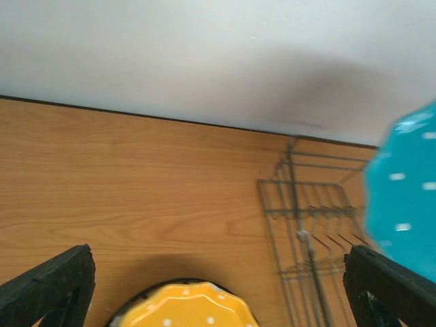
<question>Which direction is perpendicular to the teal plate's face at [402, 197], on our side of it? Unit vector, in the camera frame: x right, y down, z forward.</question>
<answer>[-0.35, -0.05, -0.94]</answer>
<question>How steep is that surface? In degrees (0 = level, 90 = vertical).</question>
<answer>50°</answer>
